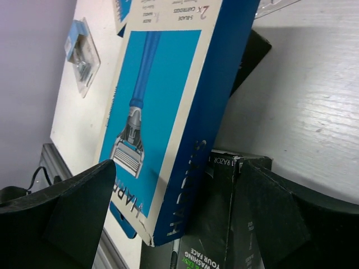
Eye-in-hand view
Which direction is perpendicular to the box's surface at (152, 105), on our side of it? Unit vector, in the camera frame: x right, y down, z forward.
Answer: [-0.71, -0.09, -0.70]
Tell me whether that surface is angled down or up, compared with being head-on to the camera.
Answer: up
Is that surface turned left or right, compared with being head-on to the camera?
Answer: left
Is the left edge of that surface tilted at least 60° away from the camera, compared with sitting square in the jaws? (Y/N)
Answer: N
